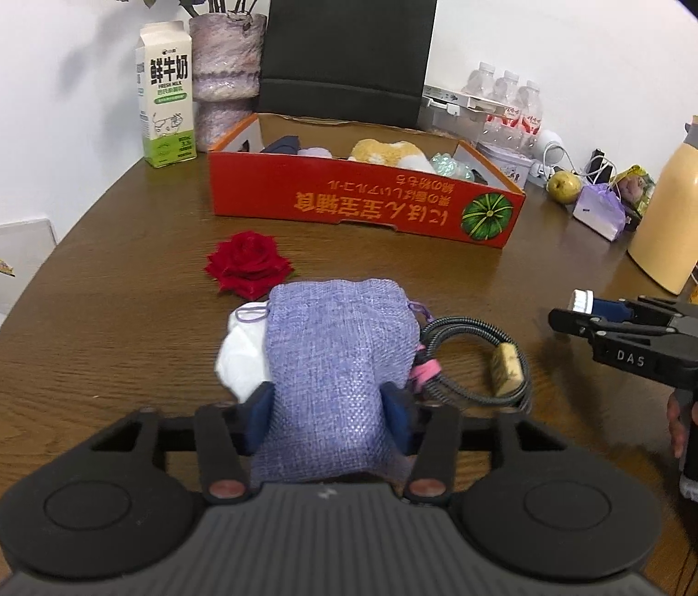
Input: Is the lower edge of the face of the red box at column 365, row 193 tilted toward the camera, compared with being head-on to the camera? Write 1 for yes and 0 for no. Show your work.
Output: Normal (right, down, forward): x=0.02, y=0.67, z=-0.74
Result: 0
